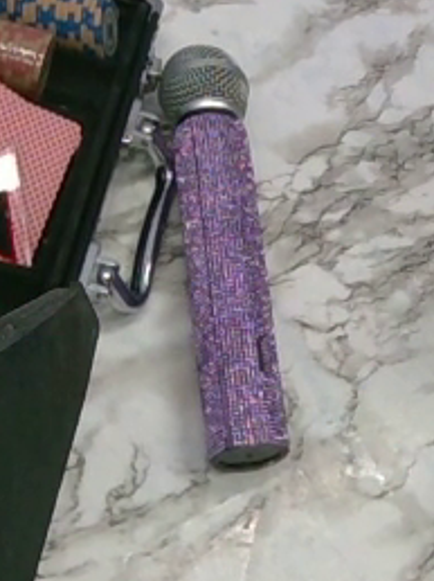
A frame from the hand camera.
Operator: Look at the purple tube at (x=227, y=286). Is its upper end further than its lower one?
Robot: Yes
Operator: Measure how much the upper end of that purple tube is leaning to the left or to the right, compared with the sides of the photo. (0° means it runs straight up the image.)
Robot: 8° left
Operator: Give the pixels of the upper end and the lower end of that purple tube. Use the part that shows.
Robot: (x=203, y=111) and (x=252, y=464)
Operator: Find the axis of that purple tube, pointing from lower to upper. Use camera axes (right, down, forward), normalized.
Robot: (-0.12, -0.87, 0.47)
